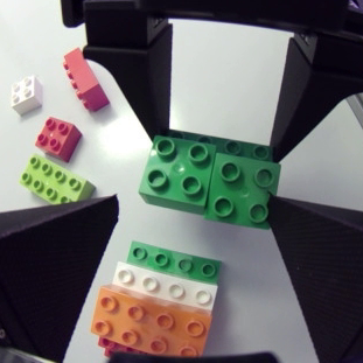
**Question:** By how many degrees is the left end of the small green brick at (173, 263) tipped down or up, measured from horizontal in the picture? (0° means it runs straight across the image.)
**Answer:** 14 degrees up

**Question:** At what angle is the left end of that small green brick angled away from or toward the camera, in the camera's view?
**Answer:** 7 degrees away

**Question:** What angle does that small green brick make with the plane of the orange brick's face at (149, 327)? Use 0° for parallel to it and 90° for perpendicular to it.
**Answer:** 0 degrees

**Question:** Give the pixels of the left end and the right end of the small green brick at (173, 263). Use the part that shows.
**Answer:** (129, 251) and (218, 273)

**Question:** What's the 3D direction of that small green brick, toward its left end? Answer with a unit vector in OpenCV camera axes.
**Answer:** (-0.97, -0.21, 0.15)

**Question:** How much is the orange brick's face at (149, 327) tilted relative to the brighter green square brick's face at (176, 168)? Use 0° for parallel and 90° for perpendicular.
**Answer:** 1 degree

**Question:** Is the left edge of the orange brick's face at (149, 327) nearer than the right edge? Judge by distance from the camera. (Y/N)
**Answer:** N

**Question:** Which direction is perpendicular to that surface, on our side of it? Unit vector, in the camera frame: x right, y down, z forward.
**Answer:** (-0.08, -0.31, -0.95)

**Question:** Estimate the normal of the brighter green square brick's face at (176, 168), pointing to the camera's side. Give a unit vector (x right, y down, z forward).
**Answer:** (-0.06, -0.31, -0.95)

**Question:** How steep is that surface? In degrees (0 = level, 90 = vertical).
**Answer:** 2 degrees

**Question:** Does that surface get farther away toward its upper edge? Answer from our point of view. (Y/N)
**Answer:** Y

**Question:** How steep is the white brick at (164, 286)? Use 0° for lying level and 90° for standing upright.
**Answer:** 1 degree

